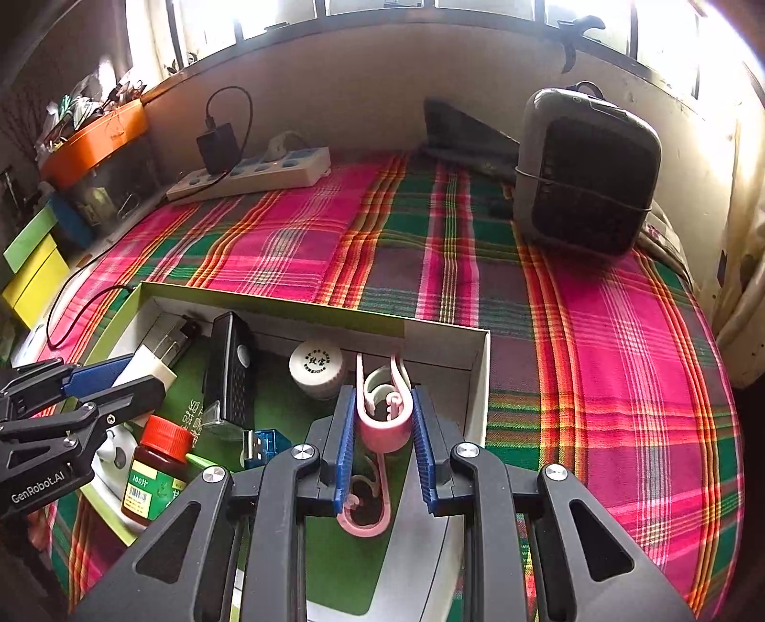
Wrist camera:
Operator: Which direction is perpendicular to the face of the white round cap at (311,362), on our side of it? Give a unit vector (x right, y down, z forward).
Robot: x=-0.05, y=-0.64, z=-0.77
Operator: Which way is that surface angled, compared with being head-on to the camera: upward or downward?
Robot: Up
